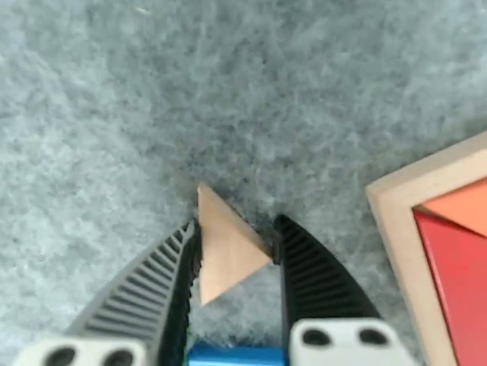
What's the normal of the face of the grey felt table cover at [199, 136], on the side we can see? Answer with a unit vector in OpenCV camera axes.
[0.01, 0.43, -0.90]
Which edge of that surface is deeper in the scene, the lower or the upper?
lower
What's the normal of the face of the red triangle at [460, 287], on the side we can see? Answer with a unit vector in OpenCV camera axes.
[0.07, 0.42, -0.90]
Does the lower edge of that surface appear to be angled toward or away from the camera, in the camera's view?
away
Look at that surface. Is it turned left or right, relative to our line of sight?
right
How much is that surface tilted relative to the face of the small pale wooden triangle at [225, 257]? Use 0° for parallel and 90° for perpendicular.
12°
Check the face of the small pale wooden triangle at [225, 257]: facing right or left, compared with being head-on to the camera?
left
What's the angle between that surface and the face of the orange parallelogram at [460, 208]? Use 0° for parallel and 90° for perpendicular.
10°
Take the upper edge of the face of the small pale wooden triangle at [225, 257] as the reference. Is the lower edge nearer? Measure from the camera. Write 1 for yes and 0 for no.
0
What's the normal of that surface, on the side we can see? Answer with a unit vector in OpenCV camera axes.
[-0.11, 0.35, -0.93]
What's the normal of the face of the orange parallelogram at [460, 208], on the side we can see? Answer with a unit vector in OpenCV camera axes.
[0.04, 0.43, -0.90]
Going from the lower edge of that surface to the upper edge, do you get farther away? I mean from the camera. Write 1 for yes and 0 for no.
0
